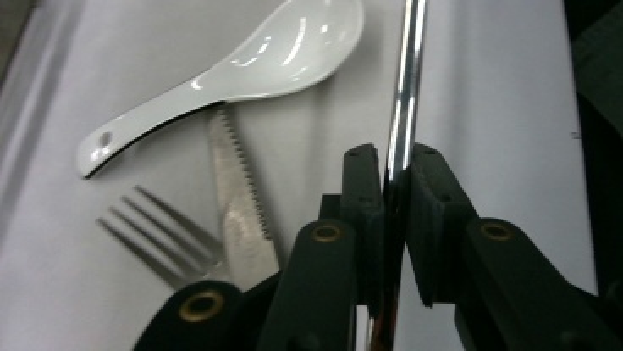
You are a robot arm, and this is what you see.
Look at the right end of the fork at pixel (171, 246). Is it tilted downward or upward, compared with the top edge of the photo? Downward
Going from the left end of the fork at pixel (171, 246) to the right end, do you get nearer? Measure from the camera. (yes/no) Yes
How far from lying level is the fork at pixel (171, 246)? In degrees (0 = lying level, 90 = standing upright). 1 degree
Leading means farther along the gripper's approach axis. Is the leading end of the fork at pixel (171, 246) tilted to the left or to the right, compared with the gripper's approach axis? To the left
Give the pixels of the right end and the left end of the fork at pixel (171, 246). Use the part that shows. (231, 277) and (105, 211)
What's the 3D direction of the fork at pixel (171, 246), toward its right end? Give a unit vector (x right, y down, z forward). x=0.88, y=0.38, z=-0.28
